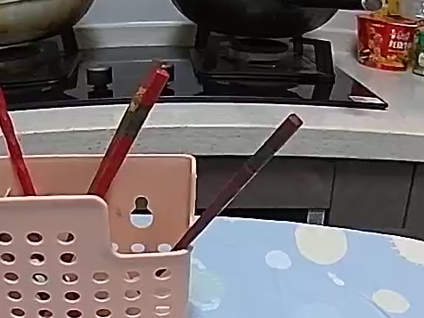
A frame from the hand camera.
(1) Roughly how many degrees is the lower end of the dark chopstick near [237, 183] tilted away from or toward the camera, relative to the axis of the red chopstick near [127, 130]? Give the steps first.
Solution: Ends: lower [176, 251]; upper [298, 116]
Axis, upper to lower (right, down, forward): (-0.50, 0.62, 0.61)
Other ends: lower [93, 196]; upper [163, 65]
Other axis, upper to lower: (-0.50, 0.80, 0.34)
Result: away by 17 degrees
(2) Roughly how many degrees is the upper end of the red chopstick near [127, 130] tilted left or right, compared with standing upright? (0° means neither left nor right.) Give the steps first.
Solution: Ends: upper [163, 65]; lower [93, 196]
Axis, lower to upper (right, down, forward): (0.50, -0.80, -0.34)
Up: (0.04, -0.93, -0.37)
Result: right by 27 degrees
